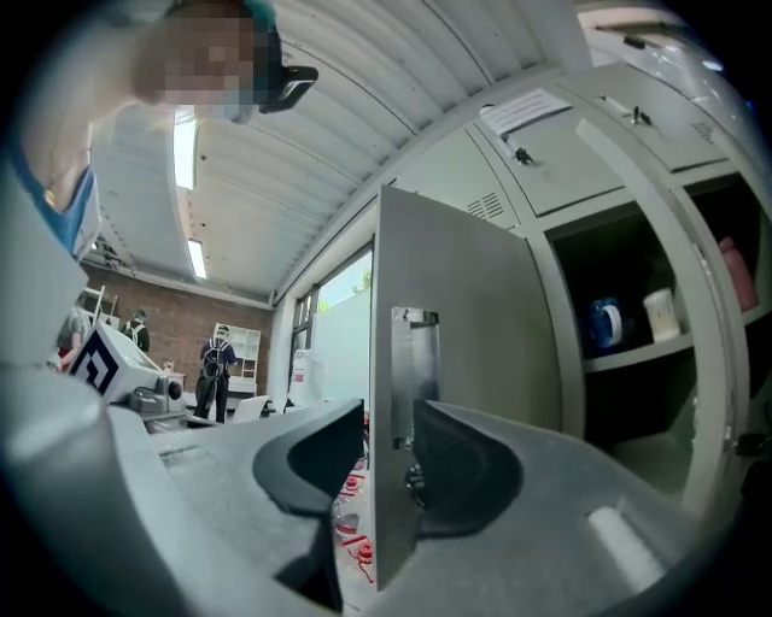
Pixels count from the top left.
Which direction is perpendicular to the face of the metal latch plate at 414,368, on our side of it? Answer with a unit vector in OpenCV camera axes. (0.29, -0.29, -0.91)
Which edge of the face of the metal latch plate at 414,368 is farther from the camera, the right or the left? the right edge
